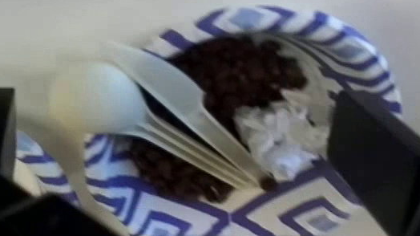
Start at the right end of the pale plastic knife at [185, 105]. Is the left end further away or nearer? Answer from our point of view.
Nearer.
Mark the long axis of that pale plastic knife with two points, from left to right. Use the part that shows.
[113, 36] and [263, 180]
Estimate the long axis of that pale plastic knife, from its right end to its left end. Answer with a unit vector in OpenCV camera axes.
(-0.50, -0.50, -0.71)
